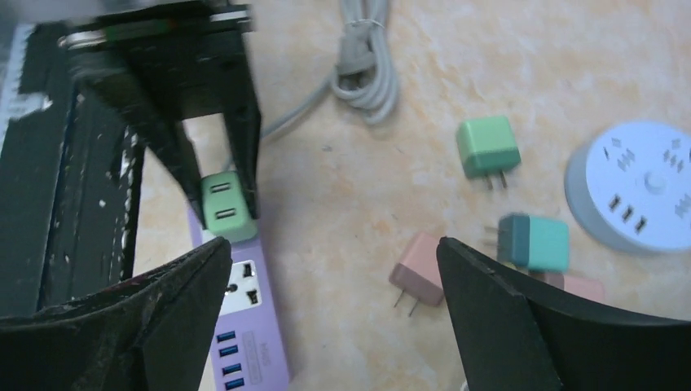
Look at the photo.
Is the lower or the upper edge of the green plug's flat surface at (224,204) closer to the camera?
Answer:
lower
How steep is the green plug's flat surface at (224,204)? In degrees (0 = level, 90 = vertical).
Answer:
3°
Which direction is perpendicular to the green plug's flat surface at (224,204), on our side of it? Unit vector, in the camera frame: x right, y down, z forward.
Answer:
(0.05, -0.27, -0.96)
